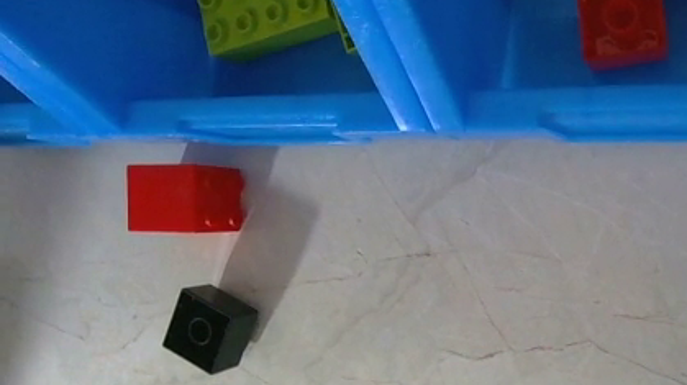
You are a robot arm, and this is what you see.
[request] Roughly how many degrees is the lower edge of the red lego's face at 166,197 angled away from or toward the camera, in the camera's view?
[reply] Toward the camera by 1°
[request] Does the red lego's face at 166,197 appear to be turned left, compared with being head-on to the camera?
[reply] Yes
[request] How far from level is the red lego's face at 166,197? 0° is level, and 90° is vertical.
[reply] 1°
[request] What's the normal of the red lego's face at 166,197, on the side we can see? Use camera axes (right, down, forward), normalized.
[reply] x=-0.49, y=-0.03, z=-0.87
